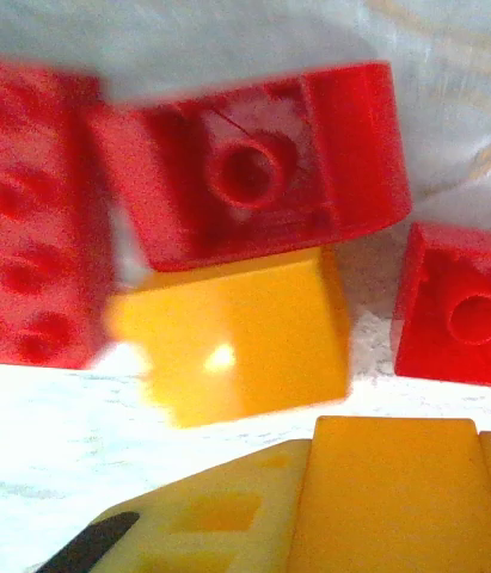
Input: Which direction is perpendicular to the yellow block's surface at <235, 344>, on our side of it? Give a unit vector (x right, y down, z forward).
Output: (-0.21, 0.36, -0.91)
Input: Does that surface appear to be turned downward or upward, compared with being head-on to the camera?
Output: downward
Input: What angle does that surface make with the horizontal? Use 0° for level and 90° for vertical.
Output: 1°
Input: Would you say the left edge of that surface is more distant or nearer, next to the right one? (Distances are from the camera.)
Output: more distant
